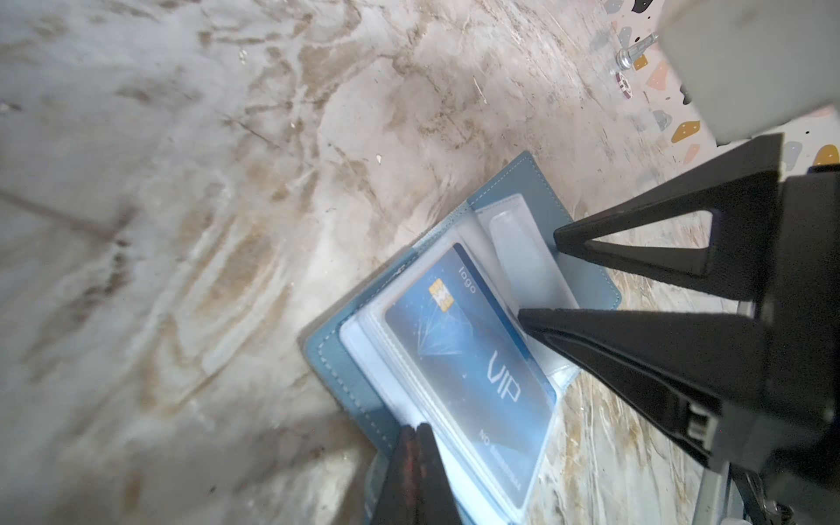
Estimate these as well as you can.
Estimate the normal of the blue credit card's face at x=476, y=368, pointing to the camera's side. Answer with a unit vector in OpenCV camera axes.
[0.56, -0.31, -0.77]

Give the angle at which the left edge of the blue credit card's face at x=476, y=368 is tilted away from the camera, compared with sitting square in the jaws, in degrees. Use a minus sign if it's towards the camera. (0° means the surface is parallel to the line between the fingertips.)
-34

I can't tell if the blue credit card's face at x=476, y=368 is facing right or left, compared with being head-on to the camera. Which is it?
Right.

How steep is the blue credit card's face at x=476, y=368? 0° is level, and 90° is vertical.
0°.

